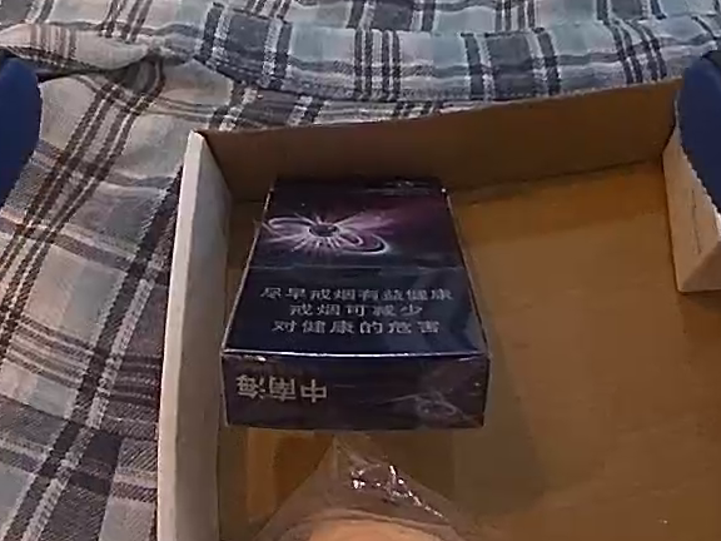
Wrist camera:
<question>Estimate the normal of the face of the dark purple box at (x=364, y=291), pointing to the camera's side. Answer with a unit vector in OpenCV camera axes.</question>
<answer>(0.01, -0.88, -0.48)</answer>
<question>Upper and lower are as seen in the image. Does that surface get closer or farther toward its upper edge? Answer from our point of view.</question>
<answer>Farther</answer>
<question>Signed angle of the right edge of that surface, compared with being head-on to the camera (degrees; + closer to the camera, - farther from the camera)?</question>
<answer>-1</answer>
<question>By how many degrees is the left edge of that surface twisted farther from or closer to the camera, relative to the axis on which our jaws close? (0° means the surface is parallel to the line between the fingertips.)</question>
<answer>0°</answer>
